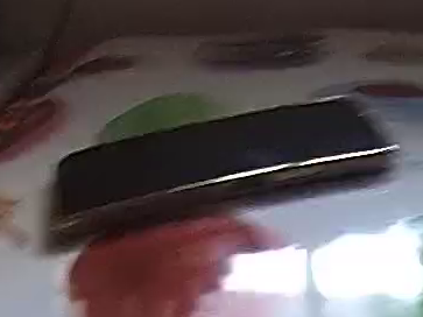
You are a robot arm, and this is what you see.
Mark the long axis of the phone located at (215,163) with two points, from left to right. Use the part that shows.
(42,215) and (393,126)
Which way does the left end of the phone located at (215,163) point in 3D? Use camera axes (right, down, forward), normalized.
x=-0.97, y=0.21, z=-0.13
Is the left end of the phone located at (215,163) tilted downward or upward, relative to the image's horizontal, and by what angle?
down by 14 degrees
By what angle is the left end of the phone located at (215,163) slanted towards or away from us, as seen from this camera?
towards by 8 degrees
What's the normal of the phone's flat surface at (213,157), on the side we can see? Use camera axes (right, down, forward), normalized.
x=-0.12, y=-0.88, z=-0.47
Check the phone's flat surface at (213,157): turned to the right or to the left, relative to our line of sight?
left
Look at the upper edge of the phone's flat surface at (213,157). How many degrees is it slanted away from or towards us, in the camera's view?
away by 62 degrees
